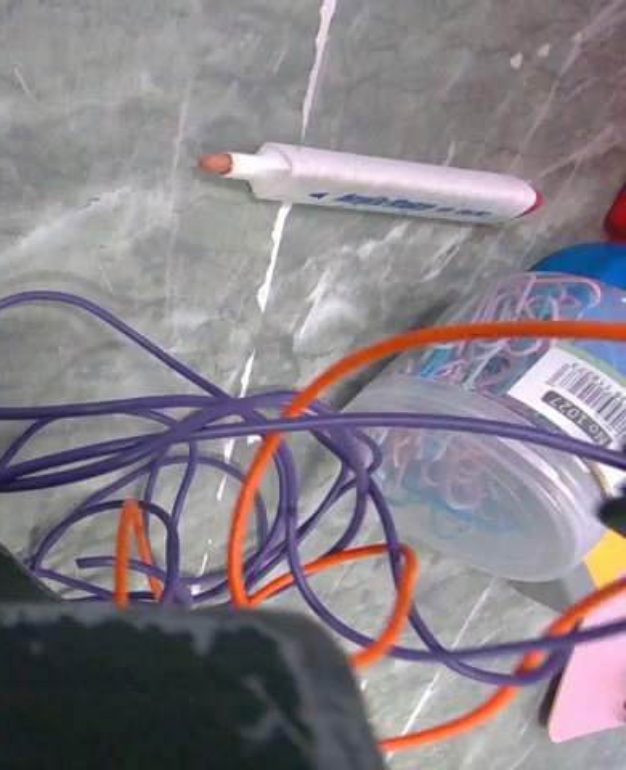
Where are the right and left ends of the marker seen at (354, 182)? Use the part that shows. (541, 205) and (199, 163)
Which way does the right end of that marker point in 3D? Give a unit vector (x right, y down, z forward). [0.68, -0.01, 0.74]
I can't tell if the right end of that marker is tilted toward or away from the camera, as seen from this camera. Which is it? away
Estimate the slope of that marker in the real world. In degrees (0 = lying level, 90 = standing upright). 2°
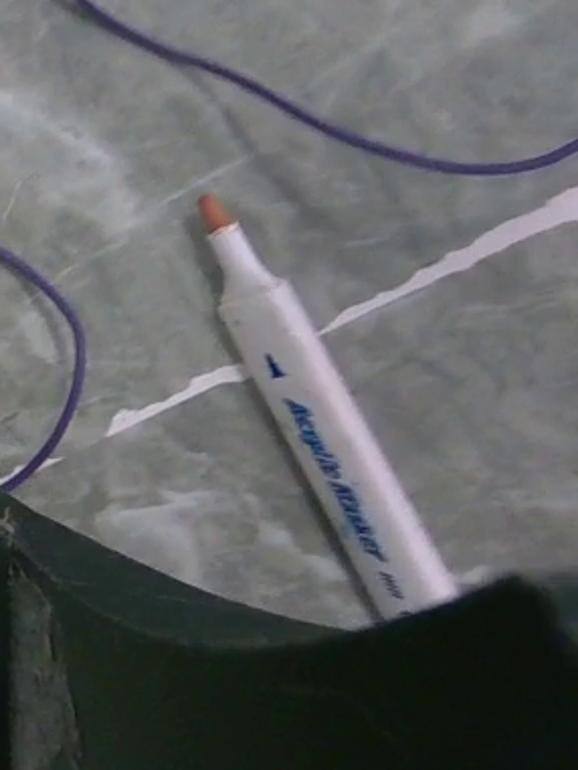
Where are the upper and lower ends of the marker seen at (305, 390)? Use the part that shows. (200, 197) and (423, 610)
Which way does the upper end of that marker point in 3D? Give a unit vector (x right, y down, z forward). [-0.40, -0.89, -0.21]
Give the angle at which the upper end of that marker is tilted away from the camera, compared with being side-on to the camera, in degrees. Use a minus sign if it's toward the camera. -13
